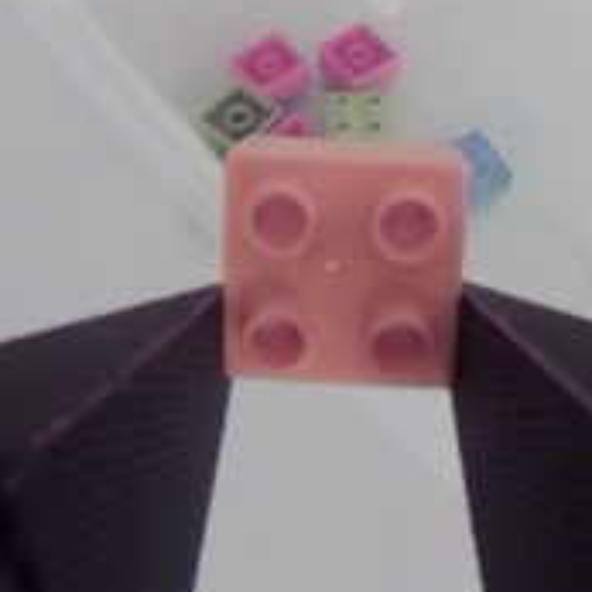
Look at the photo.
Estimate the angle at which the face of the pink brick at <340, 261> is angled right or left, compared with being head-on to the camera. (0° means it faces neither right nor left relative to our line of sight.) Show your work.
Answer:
Normal (right, down, forward): x=-0.11, y=0.32, z=-0.94
Result: 3° left
